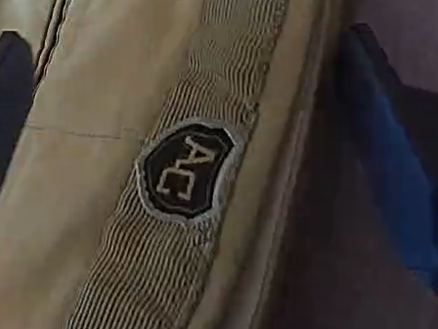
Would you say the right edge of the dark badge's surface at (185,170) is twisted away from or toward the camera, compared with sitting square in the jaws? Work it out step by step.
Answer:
Normal (right, down, forward): (-0.49, -0.20, -0.85)
Line between the fingertips: (1.00, -0.01, 0.06)
Result: toward
